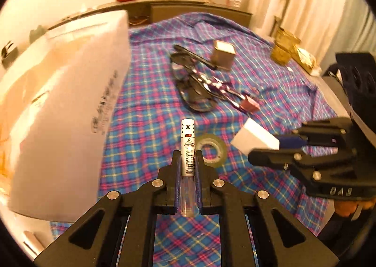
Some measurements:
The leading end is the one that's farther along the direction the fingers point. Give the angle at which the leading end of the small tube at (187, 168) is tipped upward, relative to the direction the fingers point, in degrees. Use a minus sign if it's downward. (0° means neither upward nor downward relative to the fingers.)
60
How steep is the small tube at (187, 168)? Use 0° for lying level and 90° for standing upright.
22 degrees.
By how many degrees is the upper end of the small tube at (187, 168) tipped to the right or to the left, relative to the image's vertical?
Left by 1 degree.
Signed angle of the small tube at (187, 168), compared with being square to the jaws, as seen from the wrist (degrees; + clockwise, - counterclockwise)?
-1
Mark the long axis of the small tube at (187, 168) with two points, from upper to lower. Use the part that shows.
(187, 118) and (188, 217)
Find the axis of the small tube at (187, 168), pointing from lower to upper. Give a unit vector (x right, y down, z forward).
(-0.01, -0.99, 0.15)
